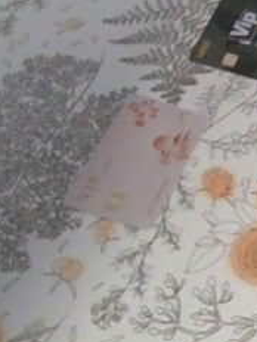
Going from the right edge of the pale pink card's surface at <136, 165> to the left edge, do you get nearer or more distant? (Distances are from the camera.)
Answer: more distant
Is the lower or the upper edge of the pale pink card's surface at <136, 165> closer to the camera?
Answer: the lower edge
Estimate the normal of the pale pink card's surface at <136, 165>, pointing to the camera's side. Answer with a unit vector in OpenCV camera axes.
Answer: x=-0.17, y=-0.49, z=-0.86
